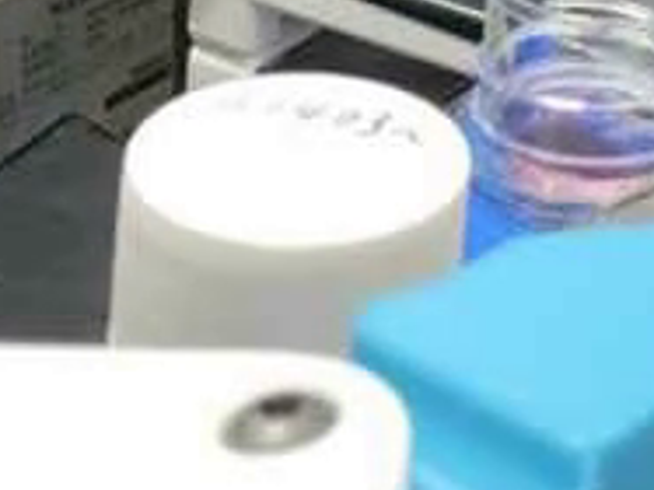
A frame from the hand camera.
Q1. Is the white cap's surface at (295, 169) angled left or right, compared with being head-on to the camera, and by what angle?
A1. 6° right.

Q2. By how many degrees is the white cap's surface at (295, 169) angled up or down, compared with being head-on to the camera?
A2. 54° up.

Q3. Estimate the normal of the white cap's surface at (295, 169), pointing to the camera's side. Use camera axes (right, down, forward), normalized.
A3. [0.06, -0.78, -0.62]

